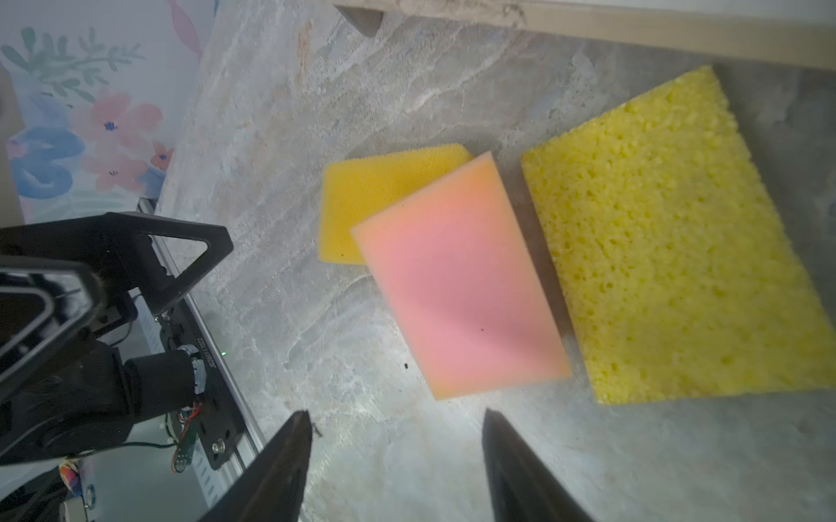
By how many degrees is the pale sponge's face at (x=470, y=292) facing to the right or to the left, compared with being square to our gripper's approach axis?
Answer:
18° to the left.
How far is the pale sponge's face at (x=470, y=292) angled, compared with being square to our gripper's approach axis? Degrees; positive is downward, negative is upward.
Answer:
-6
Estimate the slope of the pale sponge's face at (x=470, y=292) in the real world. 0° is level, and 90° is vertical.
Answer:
26°.
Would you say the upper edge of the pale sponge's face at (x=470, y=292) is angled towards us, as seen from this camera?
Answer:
Yep.
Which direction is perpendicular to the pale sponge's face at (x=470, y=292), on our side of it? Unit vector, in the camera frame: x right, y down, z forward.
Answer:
[-0.23, 0.35, -0.91]
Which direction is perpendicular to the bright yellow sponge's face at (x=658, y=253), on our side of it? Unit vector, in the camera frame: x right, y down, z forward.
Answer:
[-0.46, -0.04, -0.89]
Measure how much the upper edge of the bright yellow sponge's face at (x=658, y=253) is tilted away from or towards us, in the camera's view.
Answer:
4° away from us.
